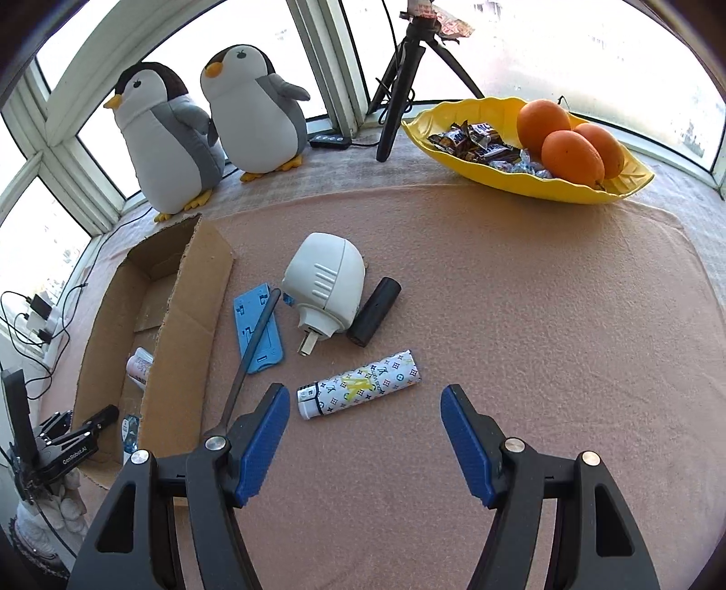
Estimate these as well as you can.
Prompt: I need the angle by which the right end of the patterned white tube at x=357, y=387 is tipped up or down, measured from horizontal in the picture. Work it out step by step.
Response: Ends: right x=417, y=366; left x=298, y=407
Result: 19° up

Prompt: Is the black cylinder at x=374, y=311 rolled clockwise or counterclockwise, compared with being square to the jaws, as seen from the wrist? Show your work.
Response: Ends: upper x=393, y=279; lower x=354, y=343
Axis, lower to upper (right, down, forward): (0.50, -0.79, 0.37)
Fingers: (0.00, -0.18, 0.98)
Result: clockwise

